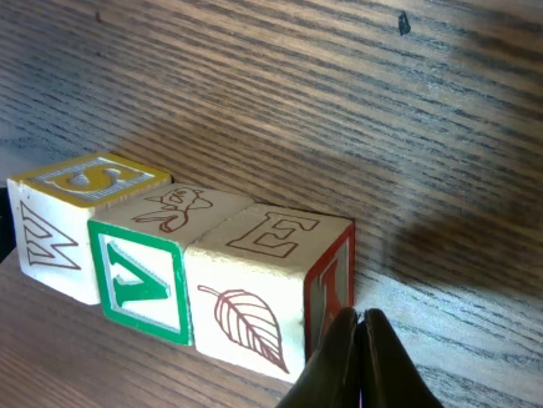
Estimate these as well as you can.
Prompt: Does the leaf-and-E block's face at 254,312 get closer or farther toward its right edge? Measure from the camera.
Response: closer

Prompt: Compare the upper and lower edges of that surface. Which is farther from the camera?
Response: the lower edge

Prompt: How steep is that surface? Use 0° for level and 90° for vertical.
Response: 3°

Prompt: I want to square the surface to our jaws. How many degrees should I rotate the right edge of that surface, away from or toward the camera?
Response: turn it 18° away from the camera

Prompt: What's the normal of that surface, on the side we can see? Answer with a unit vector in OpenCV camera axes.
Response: [-0.50, 0.31, -0.81]

